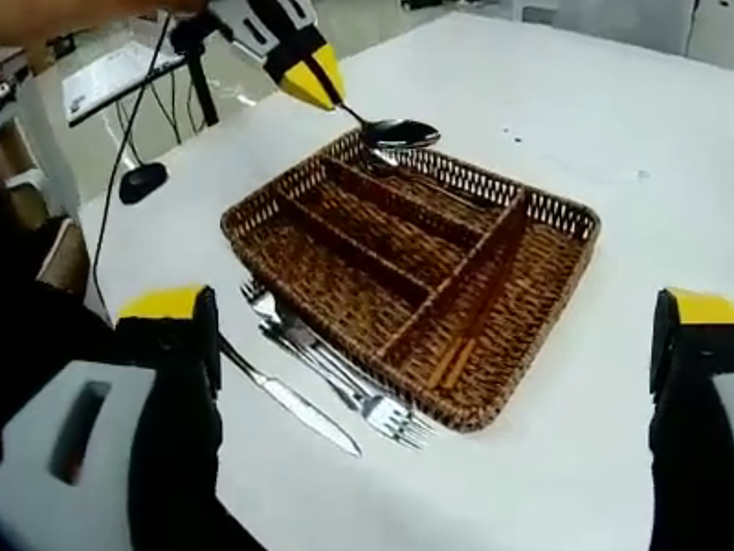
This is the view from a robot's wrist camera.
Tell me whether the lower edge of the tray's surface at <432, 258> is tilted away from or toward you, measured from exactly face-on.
toward
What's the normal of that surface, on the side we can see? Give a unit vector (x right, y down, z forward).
[-0.17, -0.58, -0.80]
